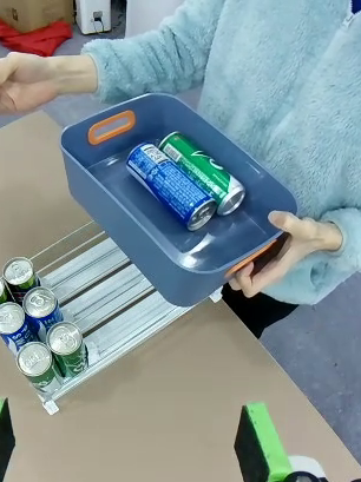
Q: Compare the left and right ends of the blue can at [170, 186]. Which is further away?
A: Left
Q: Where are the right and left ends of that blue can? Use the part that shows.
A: [207, 221] and [132, 151]
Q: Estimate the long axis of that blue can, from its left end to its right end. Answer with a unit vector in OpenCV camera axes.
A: [0.65, 0.68, -0.35]
